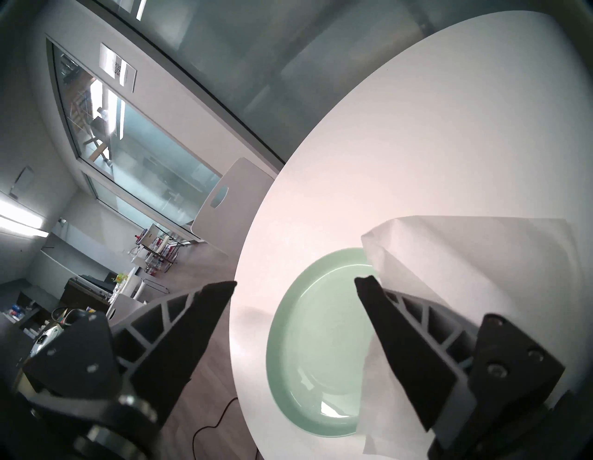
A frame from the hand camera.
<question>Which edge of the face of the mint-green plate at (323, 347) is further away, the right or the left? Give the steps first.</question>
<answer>Normal (right, down, forward): [-0.72, -0.49, -0.49]
Result: Left</answer>
